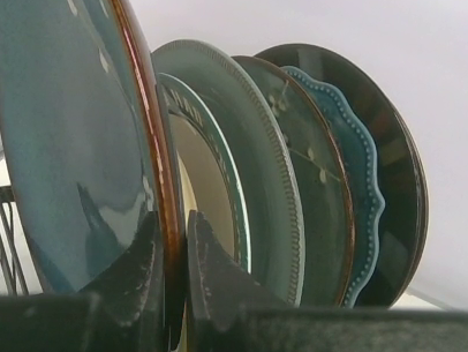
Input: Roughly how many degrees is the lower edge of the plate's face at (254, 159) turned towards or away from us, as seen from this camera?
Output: 5 degrees away from us
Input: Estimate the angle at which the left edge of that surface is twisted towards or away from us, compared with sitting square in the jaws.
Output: 56 degrees away from us
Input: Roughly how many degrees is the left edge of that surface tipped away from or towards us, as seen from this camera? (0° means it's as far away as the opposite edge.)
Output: 47 degrees away from us
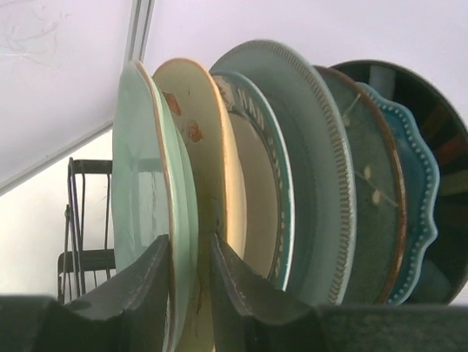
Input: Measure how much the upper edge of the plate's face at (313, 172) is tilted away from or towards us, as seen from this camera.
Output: 4 degrees away from us
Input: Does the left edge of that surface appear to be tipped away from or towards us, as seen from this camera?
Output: Away from us
